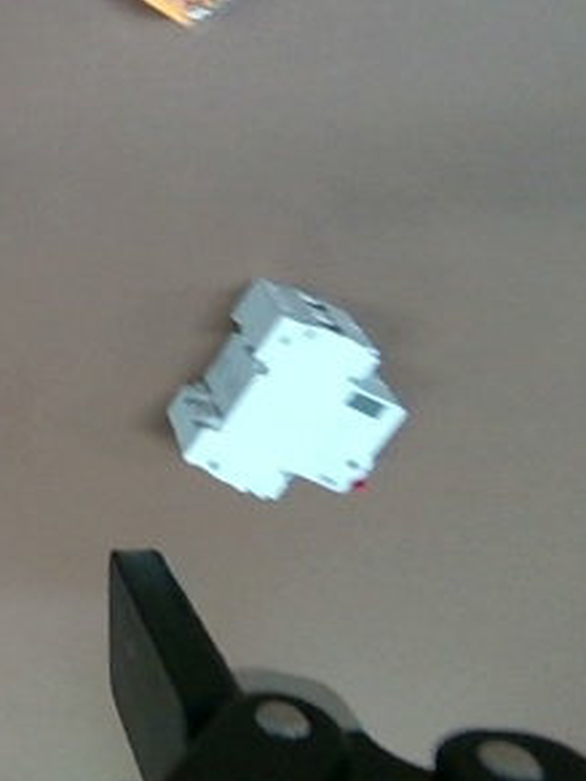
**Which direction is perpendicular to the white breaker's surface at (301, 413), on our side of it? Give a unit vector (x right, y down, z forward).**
x=0.29, y=0.51, z=-0.81

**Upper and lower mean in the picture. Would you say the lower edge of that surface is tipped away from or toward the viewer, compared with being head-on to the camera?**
away

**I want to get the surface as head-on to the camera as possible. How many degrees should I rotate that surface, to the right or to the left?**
turn it left by 20 degrees

